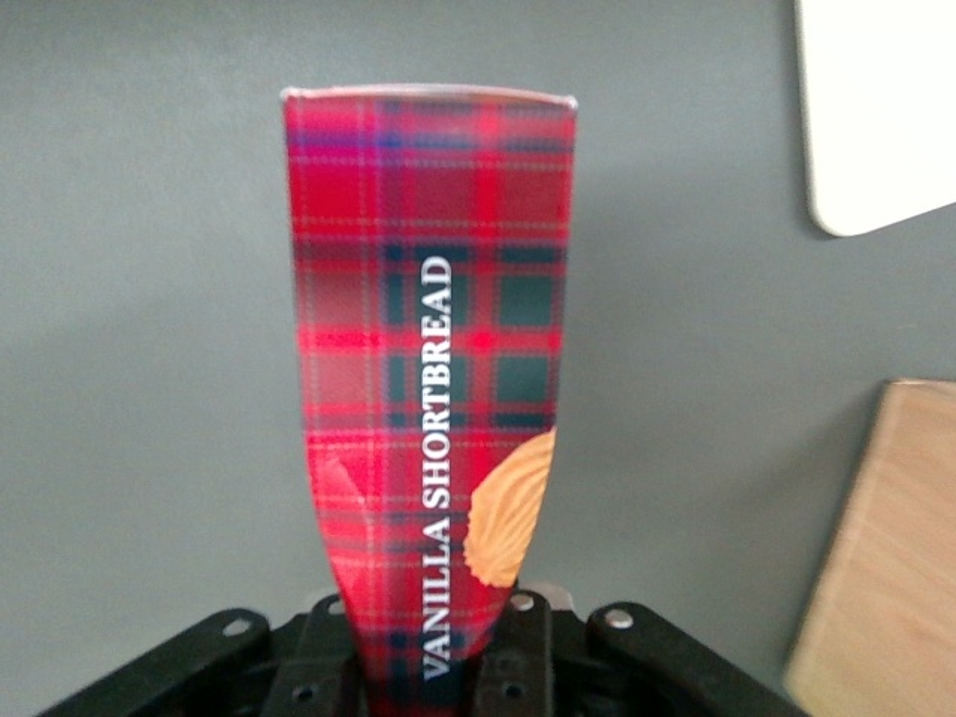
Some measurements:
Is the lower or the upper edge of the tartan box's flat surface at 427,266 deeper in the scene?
the lower edge
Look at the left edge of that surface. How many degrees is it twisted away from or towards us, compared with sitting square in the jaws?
towards us by 2°
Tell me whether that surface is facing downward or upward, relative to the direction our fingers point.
downward
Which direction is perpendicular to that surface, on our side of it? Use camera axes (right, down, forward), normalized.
(0.04, 0.29, -0.96)
